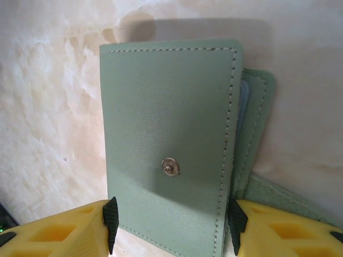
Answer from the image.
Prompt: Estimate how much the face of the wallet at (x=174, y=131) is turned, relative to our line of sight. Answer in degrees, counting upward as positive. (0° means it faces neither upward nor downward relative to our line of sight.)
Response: -18

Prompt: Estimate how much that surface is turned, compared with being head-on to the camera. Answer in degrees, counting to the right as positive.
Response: -31

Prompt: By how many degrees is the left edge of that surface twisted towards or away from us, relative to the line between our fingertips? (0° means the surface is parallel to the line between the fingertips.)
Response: 31 degrees away from us

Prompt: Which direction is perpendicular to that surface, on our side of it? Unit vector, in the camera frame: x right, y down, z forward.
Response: [-0.51, 0.26, -0.82]

